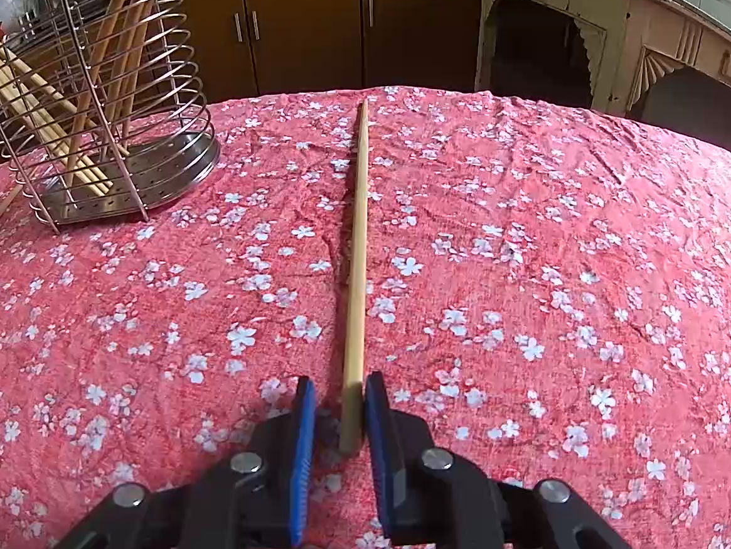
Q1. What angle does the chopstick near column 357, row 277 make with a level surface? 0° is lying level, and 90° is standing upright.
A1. 1 degree

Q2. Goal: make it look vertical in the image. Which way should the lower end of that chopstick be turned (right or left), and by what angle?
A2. turn it right by 3 degrees

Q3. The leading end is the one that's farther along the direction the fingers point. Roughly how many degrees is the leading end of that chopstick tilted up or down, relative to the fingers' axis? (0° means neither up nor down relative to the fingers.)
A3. up by 35 degrees

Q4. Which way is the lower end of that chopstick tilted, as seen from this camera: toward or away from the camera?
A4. toward

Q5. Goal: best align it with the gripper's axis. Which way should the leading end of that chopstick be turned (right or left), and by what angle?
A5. turn it left by 4 degrees

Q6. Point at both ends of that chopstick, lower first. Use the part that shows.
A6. column 348, row 455 and column 364, row 100

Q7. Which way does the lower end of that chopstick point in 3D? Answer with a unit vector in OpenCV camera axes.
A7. [-0.02, 0.73, -0.69]

